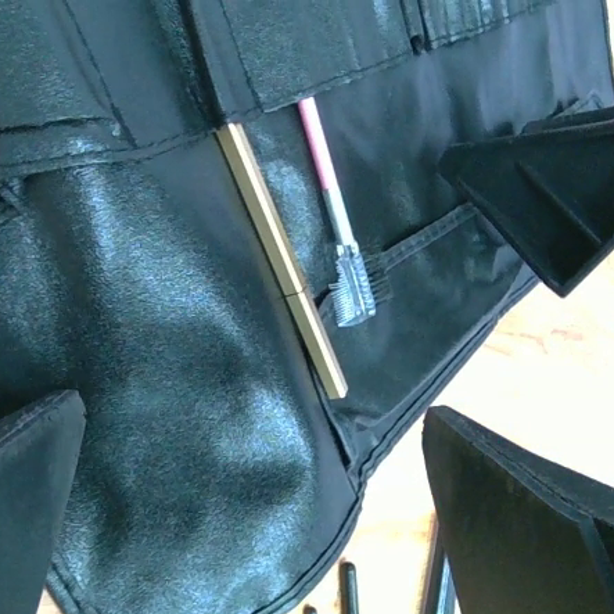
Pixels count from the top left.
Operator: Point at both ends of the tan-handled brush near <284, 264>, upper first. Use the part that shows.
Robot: <227, 125> and <339, 398>
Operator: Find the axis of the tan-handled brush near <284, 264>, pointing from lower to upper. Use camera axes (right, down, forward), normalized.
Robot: [-0.35, -0.87, -0.34]
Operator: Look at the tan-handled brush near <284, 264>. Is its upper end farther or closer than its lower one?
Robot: Closer
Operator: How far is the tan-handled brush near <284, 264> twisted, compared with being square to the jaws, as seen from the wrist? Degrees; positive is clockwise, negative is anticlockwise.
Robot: -26
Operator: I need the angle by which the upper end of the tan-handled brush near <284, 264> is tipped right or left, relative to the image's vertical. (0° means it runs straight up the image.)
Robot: Left by 22°
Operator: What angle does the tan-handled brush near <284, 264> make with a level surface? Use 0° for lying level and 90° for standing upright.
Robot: 2°
